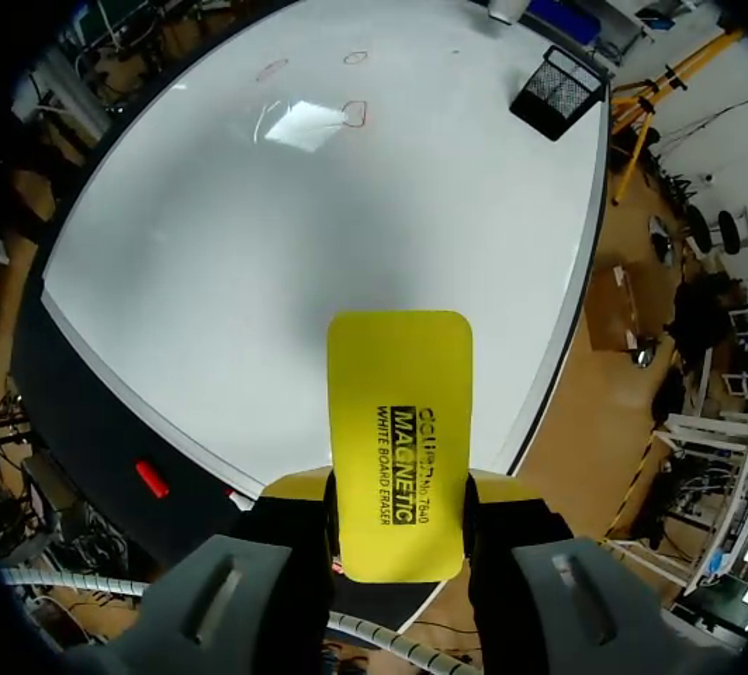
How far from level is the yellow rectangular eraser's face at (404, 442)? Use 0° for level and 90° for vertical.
7 degrees
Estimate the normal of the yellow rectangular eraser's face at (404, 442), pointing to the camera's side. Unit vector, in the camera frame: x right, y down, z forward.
x=-0.04, y=-0.10, z=-0.99
